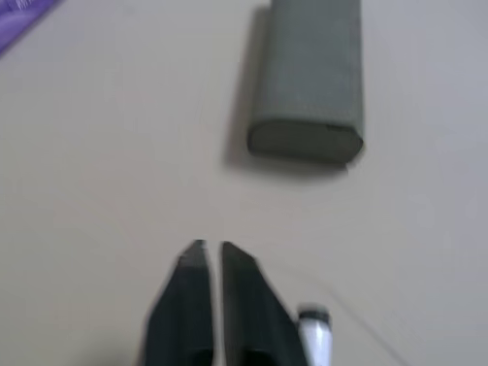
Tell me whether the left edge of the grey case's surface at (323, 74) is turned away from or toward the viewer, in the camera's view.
toward

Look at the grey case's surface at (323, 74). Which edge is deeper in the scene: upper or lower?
upper

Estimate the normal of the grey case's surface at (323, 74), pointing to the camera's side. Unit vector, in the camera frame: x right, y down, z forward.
(0.16, -0.60, -0.78)

